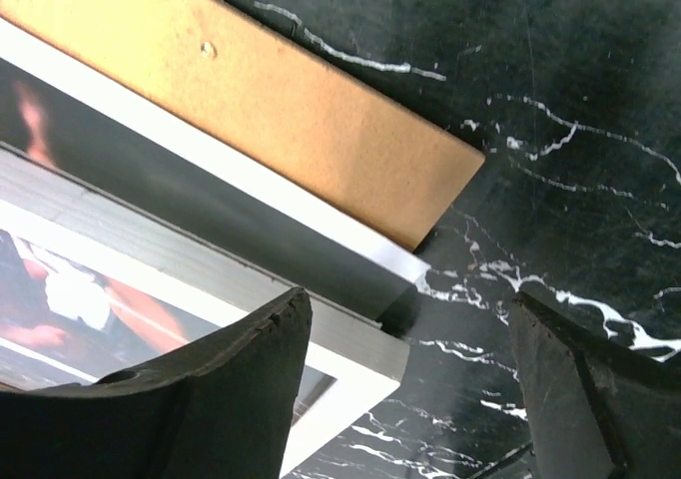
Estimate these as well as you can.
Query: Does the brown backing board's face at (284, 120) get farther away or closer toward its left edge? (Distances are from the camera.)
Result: farther away
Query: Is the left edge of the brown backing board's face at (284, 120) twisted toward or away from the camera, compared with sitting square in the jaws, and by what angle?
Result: away by 11 deg
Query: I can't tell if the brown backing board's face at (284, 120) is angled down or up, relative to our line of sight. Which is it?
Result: down
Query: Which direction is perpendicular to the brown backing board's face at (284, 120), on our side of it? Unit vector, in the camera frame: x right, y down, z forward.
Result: (-0.32, 0.67, -0.67)
